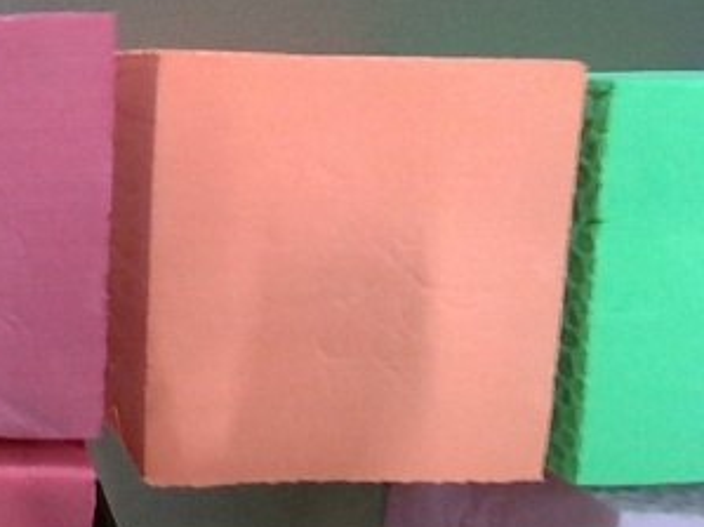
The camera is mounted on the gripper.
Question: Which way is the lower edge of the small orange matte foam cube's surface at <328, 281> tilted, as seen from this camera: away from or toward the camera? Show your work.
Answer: Normal (right, down, forward): (0.43, 0.20, -0.88)
Result: away

